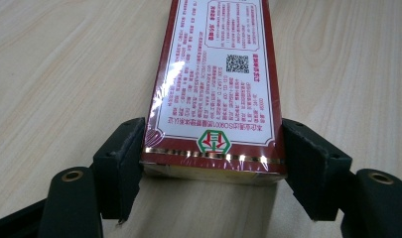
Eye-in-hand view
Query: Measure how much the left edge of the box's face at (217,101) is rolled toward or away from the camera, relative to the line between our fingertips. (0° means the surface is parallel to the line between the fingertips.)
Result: 1° toward.
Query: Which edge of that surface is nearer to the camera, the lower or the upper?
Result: Lower.
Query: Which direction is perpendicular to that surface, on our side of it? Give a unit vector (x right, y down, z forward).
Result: x=0.05, y=-0.41, z=-0.91
